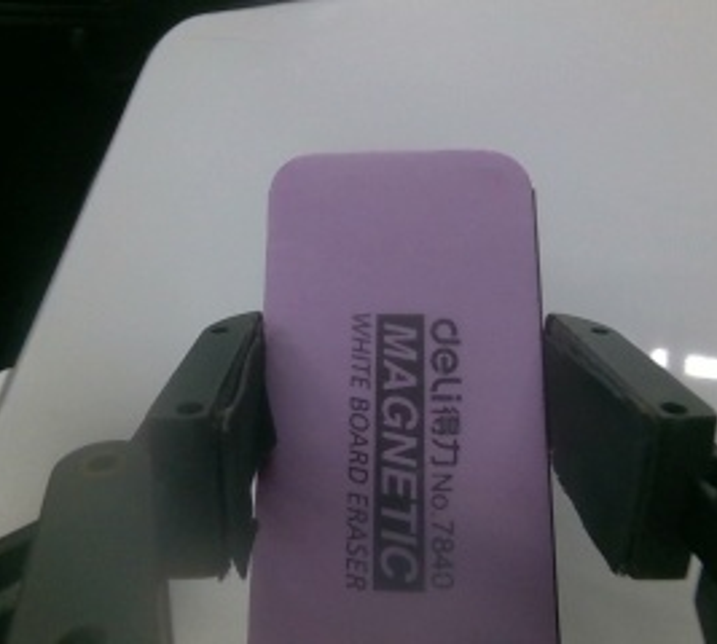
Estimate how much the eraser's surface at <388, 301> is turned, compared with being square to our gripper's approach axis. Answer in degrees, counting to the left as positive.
-2
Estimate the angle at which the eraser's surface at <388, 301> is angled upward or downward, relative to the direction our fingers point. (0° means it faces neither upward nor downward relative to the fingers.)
23° up
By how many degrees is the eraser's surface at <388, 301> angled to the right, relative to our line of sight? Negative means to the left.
6
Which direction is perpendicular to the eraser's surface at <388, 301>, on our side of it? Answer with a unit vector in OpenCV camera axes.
(0.06, -0.10, -0.99)
